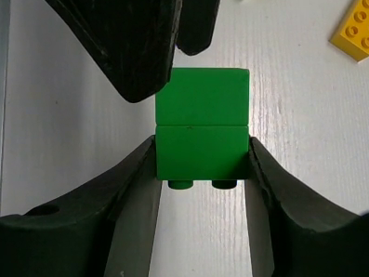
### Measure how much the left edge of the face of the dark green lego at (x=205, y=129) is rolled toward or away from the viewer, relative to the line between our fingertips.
toward by 2 degrees

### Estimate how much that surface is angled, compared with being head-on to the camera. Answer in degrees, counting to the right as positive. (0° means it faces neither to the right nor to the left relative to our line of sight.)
0

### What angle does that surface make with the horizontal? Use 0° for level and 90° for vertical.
16 degrees

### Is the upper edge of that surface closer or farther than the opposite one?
closer

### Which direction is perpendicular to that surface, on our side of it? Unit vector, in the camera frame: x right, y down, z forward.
(-0.06, 0.18, -0.98)

